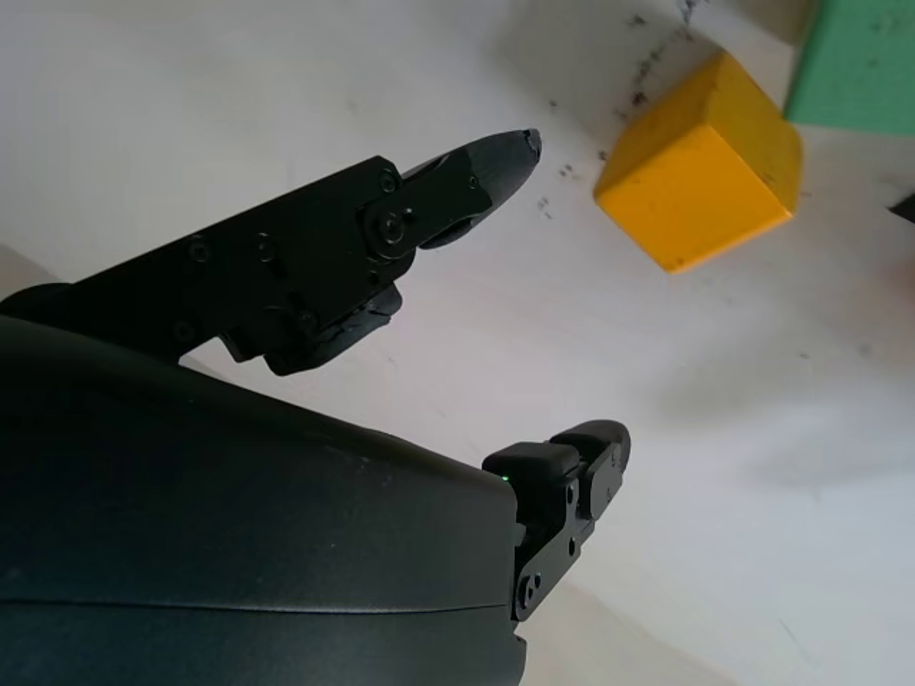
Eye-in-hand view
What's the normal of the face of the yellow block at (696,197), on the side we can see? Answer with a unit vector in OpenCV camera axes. (-0.43, 0.73, -0.53)
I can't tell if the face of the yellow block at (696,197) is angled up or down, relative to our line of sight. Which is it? down
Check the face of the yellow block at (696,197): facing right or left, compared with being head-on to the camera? left
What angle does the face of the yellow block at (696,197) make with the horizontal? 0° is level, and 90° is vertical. 2°
